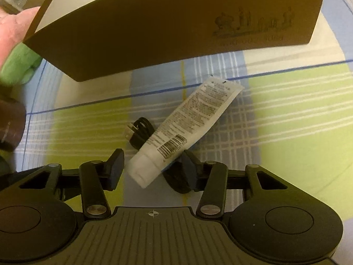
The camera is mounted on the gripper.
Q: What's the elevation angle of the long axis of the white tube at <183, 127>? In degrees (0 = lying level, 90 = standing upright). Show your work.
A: Ends: upper <231, 75>; lower <131, 177>
Axis, lower to upper (right, down, forward): [0.66, -0.66, 0.35]
Up: [-0.26, -0.24, -0.94]
Result: 20°.
